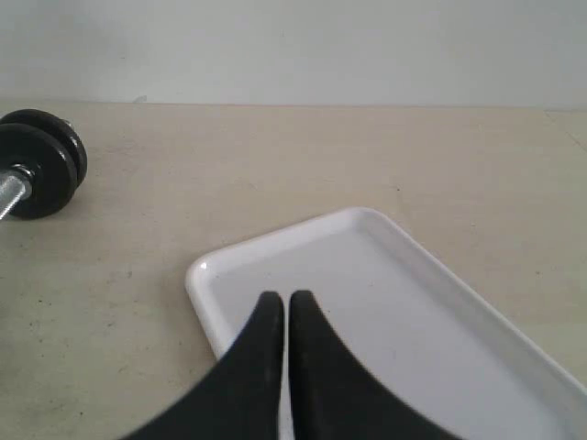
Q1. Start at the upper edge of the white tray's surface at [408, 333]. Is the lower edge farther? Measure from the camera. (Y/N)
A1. N

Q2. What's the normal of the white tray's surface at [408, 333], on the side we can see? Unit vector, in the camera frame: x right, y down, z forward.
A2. [0.02, -0.78, -0.63]

